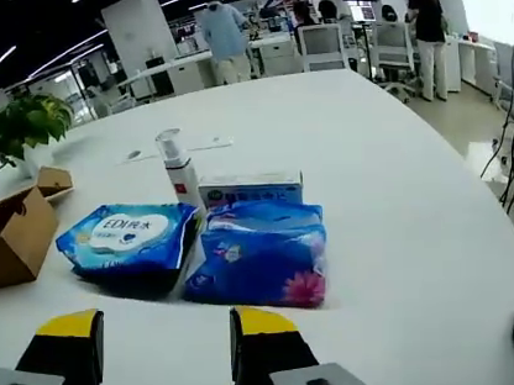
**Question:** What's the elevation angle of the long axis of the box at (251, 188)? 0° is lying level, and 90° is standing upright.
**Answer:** 2 deg

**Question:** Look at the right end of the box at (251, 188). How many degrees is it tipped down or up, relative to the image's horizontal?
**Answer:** up by 3 deg

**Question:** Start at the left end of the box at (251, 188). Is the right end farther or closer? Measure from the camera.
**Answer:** closer

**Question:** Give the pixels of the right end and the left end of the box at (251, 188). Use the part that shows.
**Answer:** (302, 185) and (199, 191)

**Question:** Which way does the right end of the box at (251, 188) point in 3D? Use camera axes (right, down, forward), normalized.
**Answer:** (0.97, -0.05, -0.25)

